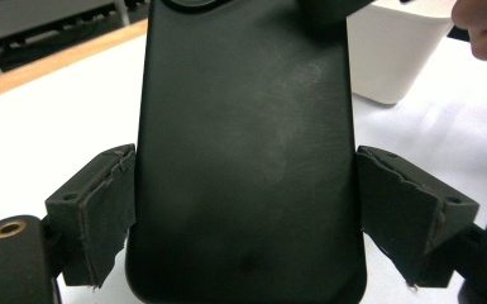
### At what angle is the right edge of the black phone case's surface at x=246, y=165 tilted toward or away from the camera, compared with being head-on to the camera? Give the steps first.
Normal (right, down, forward): (0.13, -0.16, -0.98)
Result: 8° away from the camera

